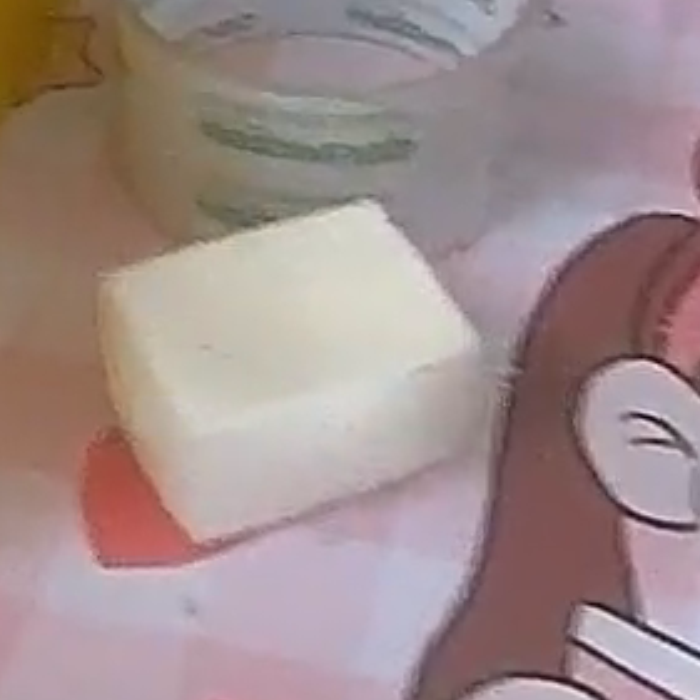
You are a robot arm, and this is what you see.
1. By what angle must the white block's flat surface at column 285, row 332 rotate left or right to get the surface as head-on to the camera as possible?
turn it 2 deg left
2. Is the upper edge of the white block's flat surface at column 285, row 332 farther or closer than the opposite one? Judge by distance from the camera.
farther
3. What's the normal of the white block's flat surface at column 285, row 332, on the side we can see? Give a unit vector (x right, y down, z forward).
x=0.05, y=-0.68, z=-0.73
